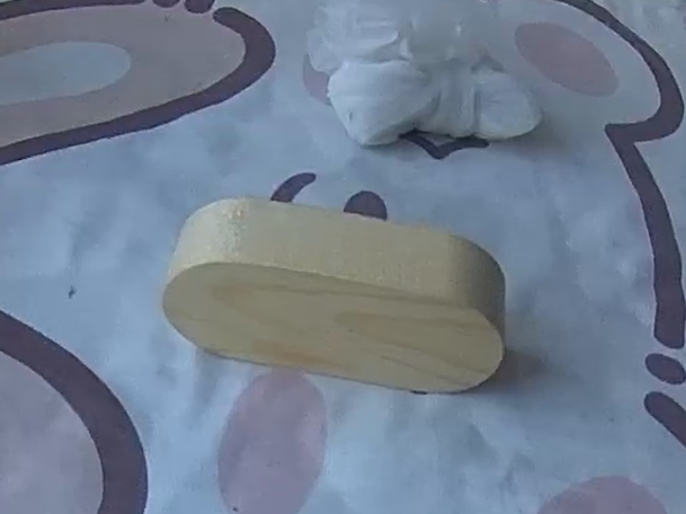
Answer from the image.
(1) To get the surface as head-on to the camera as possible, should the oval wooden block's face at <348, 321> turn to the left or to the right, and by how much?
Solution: turn it 9 degrees right
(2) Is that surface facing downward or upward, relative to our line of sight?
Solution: down
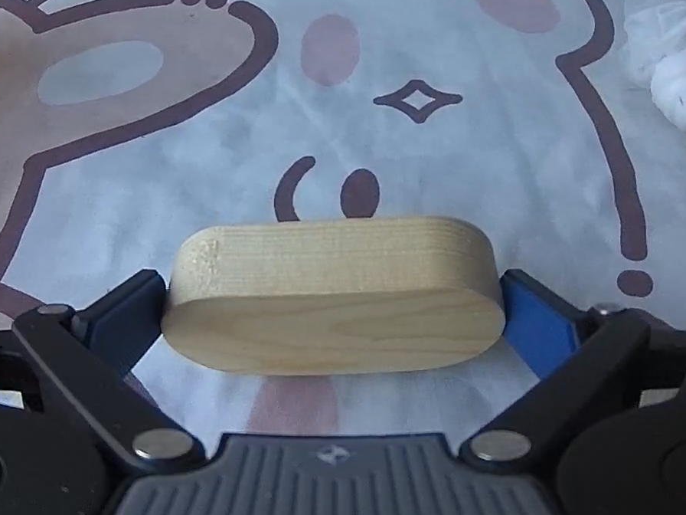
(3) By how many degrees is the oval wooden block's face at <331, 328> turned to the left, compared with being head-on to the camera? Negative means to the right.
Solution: 2
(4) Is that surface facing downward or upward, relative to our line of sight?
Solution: down
